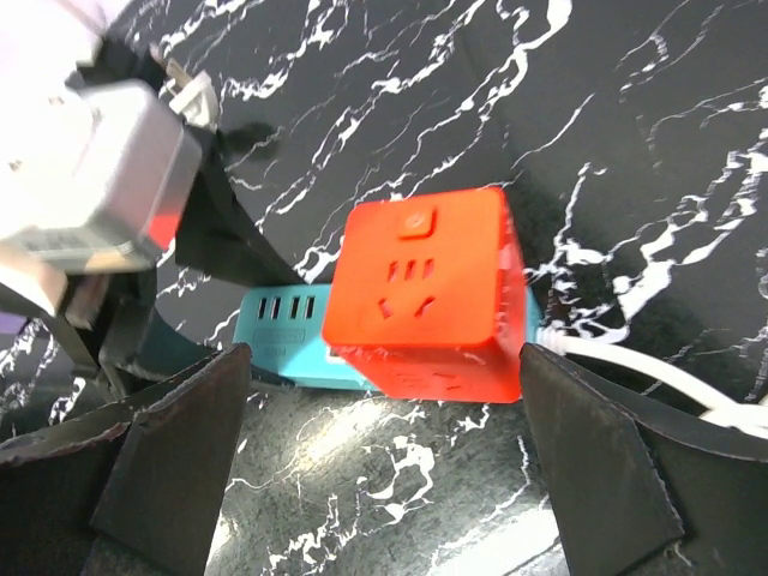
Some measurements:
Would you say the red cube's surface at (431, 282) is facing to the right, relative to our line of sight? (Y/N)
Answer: N
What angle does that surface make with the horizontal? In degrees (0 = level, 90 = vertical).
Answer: 7 deg
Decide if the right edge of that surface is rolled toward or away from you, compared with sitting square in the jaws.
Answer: toward me
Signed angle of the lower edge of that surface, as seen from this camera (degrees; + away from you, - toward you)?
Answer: -22
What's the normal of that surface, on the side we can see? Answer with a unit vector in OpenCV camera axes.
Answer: (-0.41, -0.34, -0.85)
